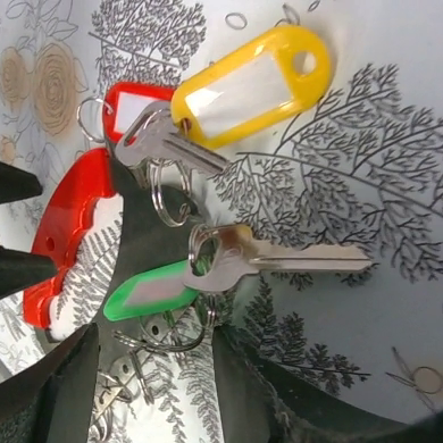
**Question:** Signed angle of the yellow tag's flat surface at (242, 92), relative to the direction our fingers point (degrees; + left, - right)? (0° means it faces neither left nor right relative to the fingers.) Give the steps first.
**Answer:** Normal (right, down, forward): x=-0.42, y=0.46, z=-0.78
Fingers: x=-0.09, y=-0.68, z=0.73
Result: 32

